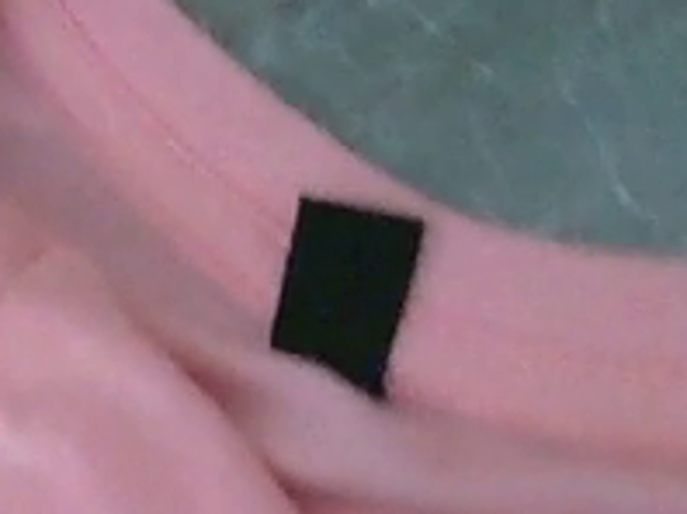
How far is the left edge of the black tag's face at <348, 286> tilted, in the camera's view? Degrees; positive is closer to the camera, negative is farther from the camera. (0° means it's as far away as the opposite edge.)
-14
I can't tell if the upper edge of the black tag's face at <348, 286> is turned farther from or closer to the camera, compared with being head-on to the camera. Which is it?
Farther
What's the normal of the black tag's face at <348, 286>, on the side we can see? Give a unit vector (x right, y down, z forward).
x=-0.25, y=-0.22, z=-0.94
